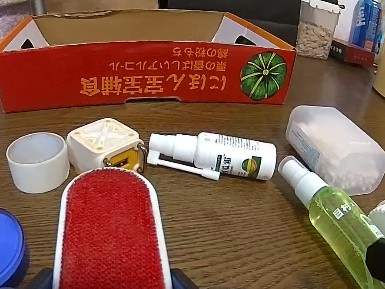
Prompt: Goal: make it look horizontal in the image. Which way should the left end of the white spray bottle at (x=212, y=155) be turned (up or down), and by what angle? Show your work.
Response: Ends: left (x=147, y=150); right (x=277, y=162)
Result: turn it 5 degrees down

